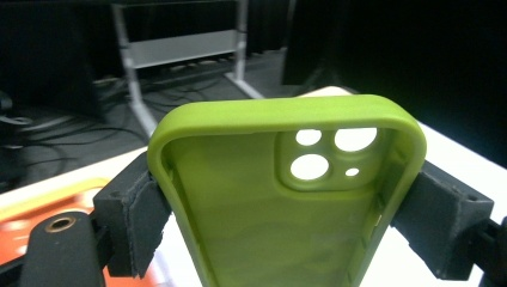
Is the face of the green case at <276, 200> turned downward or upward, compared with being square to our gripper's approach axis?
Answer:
Down.
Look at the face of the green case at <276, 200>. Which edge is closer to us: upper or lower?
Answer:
Upper.
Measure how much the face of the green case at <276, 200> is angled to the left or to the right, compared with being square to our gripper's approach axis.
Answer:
1 degree right.
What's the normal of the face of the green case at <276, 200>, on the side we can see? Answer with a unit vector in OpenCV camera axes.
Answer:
(0.01, 0.54, -0.84)
